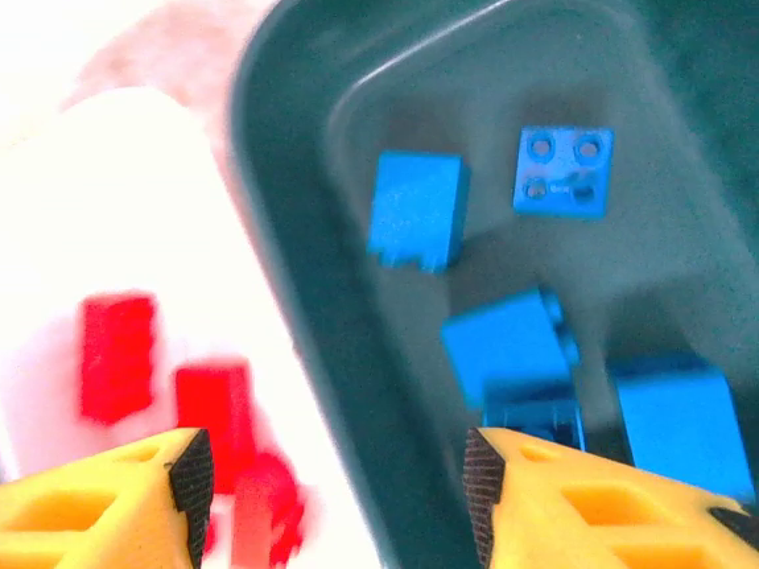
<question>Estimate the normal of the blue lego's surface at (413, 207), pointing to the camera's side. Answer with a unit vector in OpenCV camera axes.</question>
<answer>[-0.25, 0.08, -0.97]</answer>
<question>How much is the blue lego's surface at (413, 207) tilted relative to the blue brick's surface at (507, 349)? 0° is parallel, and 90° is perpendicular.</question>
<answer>1°</answer>
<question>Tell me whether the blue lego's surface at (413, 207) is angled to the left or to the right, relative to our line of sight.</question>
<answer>To the left</answer>
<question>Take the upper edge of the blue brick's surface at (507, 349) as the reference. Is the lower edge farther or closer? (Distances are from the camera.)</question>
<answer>Farther</answer>
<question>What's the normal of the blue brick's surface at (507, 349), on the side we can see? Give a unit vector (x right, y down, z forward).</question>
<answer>[-0.26, 0.08, -0.96]</answer>
